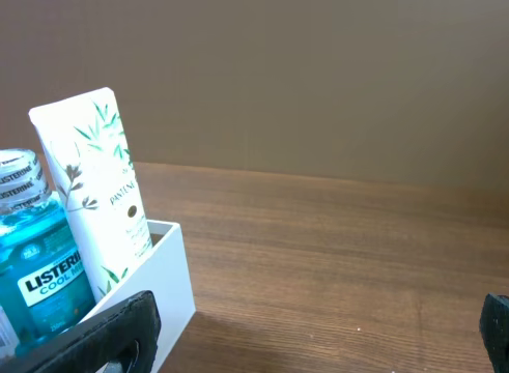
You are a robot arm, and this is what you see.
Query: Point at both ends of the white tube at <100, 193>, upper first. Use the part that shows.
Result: <71, 90> and <127, 291>
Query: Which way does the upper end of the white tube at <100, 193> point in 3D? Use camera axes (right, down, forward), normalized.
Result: [-0.10, -0.94, -0.32]
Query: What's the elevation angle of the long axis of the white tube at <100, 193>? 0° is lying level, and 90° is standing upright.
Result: 82°.
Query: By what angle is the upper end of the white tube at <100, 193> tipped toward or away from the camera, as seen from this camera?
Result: 17° toward.
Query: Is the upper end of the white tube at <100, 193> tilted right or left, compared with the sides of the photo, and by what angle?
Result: 15° left.
